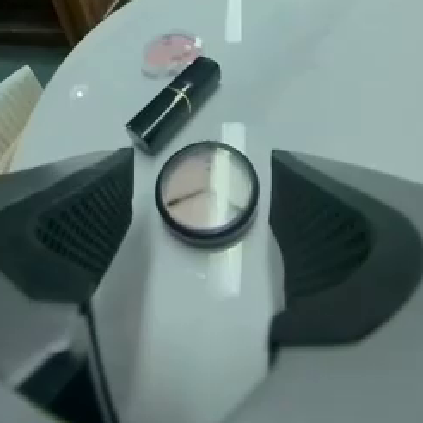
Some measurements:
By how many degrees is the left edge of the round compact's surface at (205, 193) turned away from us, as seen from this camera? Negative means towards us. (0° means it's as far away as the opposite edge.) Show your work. Normal (right, down, forward): [-0.07, -0.28, -0.96]
Result: 5
